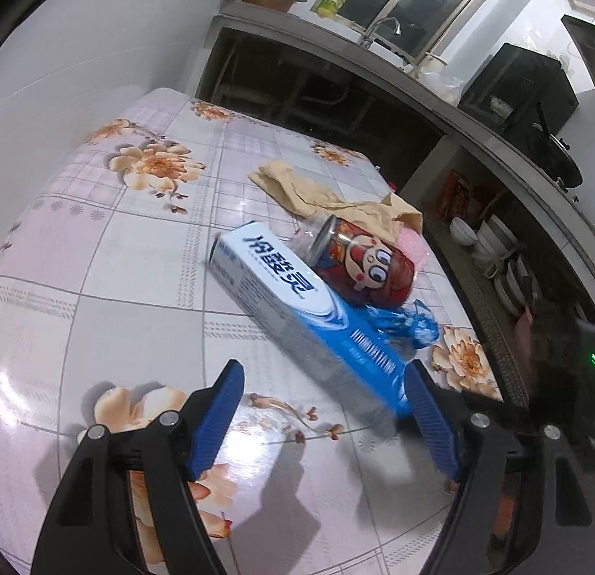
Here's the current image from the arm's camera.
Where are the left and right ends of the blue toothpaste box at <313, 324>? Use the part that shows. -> <220, 234> and <408, 412>
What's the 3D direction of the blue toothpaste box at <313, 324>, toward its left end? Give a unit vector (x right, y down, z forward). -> x=-0.72, y=-0.68, z=0.14
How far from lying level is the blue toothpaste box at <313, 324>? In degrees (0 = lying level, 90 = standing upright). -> 1°
